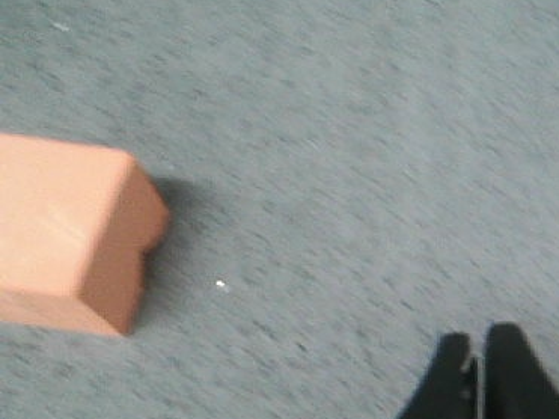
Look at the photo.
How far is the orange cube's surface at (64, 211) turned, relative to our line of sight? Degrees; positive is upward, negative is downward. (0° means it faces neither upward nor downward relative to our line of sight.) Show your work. Normal (right, down, forward): [-0.11, -0.43, -0.90]
Result: 27
